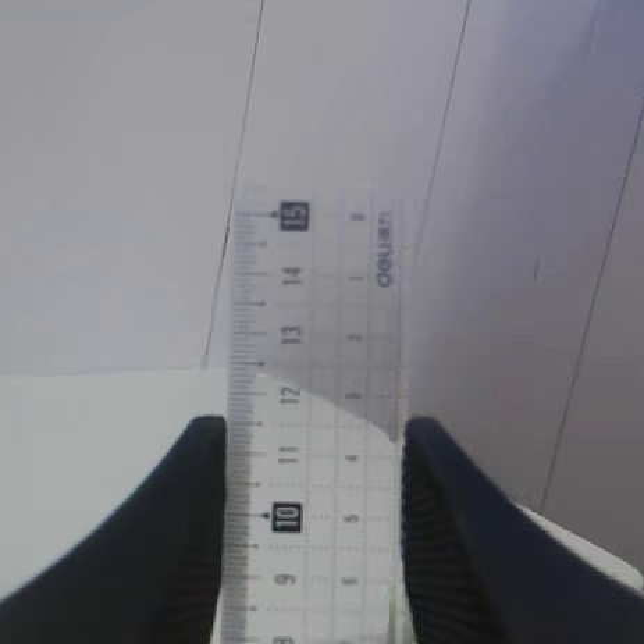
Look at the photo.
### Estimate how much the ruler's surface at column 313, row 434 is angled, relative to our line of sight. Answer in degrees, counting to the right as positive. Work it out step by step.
Normal (right, down, forward): [0.10, -0.01, -1.00]
Result: 5

